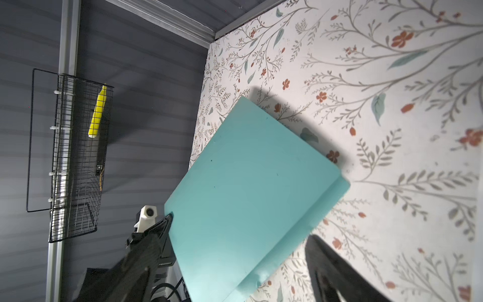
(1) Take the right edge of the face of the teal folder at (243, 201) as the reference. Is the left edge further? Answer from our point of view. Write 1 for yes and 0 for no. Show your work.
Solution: Normal (right, down, forward): x=-0.63, y=-0.26, z=-0.73
Result: 1
